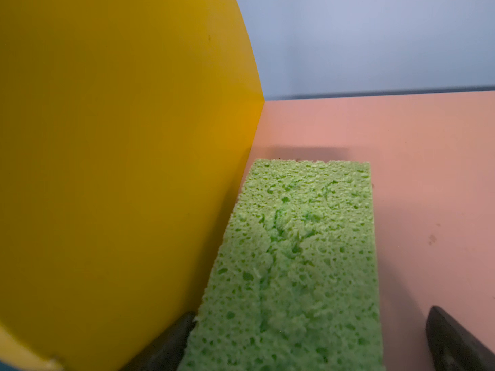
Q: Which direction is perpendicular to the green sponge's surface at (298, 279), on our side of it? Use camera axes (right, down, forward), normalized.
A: x=-0.27, y=-0.64, z=-0.72
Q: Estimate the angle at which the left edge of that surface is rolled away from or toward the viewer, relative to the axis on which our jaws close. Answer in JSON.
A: {"direction": "away", "degrees": 4}
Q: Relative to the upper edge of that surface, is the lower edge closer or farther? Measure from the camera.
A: Closer.
